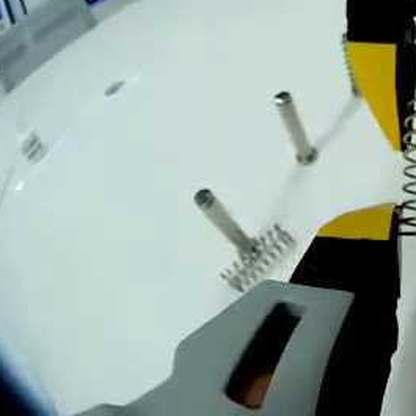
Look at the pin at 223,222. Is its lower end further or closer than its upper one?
Further
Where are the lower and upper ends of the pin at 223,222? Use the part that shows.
251,252 and 198,190
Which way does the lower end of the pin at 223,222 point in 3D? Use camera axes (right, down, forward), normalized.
x=0.46, y=0.57, z=0.68
